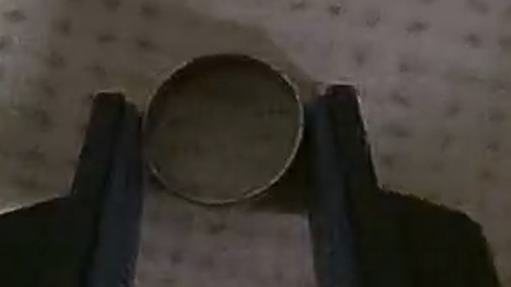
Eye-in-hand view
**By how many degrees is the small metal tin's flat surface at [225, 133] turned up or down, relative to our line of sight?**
7 degrees up.

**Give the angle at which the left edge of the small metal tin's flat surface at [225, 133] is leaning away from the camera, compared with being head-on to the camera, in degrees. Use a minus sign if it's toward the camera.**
5

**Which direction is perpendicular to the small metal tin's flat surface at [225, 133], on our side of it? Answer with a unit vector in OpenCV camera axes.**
x=-0.06, y=-0.11, z=-0.99

